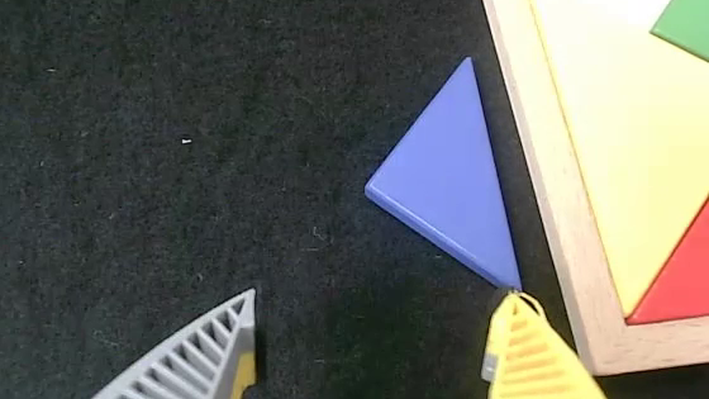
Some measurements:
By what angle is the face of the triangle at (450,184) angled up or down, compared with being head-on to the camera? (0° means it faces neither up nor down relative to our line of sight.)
20 deg up.
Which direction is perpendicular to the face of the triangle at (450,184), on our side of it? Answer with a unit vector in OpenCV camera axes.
x=-0.04, y=-0.32, z=-0.95
